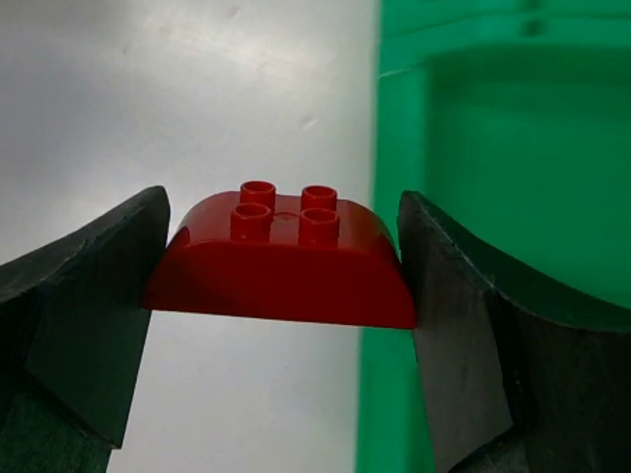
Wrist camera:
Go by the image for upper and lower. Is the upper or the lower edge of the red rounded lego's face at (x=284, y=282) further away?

The lower edge.

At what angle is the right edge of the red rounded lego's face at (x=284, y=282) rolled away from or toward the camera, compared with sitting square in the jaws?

2° toward the camera.

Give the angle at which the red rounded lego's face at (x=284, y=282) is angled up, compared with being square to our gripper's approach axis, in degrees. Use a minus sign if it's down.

38

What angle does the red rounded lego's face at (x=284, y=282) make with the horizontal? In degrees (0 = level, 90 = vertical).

18°.

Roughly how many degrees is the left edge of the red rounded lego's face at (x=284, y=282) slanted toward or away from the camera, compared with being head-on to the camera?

5° away from the camera.

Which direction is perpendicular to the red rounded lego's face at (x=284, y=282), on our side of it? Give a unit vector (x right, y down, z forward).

[-0.02, 0.38, -0.92]

